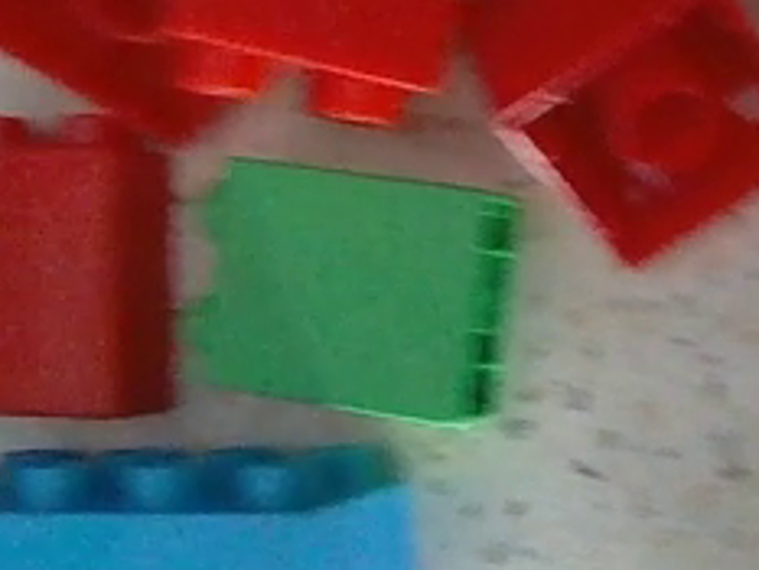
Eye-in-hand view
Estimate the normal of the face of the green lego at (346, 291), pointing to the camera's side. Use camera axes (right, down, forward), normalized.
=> (-0.43, 0.00, -0.90)
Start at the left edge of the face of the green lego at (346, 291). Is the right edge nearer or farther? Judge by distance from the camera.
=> Nearer.
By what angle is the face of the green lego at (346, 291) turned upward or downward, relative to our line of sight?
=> 0 degrees.
